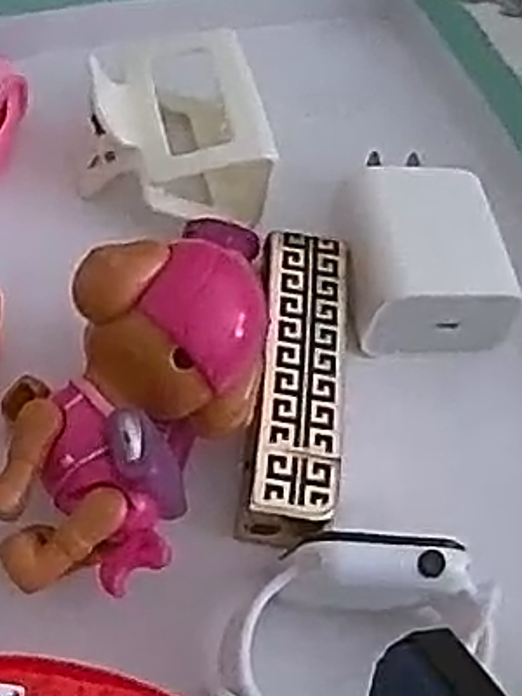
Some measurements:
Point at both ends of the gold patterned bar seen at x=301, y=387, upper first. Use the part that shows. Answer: x=309, y=232 and x=288, y=541
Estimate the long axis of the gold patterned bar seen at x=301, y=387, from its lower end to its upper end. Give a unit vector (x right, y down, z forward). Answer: x=0.07, y=-0.82, z=0.57
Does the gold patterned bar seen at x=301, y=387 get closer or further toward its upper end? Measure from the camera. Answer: further
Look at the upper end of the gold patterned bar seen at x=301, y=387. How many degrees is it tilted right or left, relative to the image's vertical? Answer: 4 degrees right
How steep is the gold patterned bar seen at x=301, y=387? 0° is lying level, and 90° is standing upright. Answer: 0 degrees
